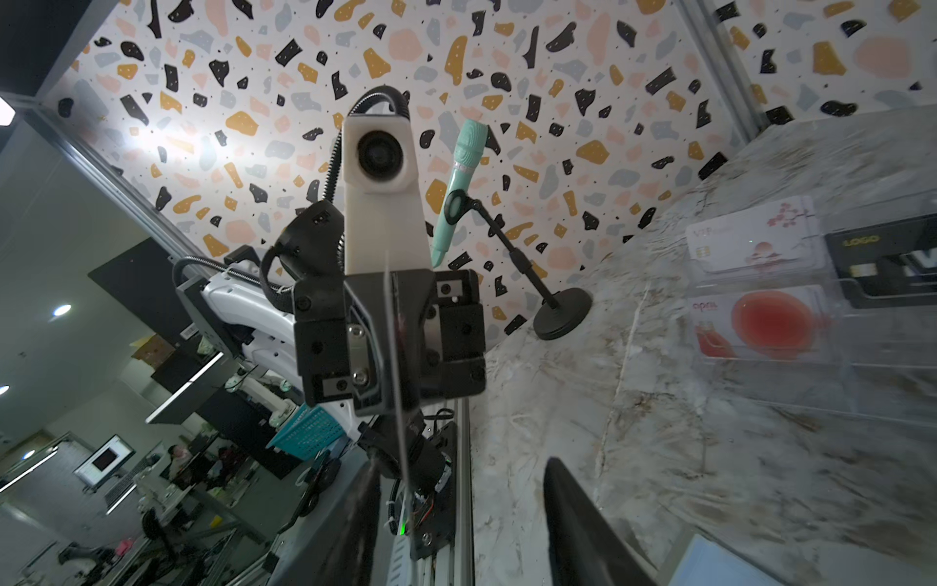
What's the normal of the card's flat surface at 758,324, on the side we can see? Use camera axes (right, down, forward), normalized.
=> [-0.83, 0.28, -0.48]
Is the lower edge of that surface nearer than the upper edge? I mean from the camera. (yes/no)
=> No.
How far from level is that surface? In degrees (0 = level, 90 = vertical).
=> 63 degrees.
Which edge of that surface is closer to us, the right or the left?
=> Right.
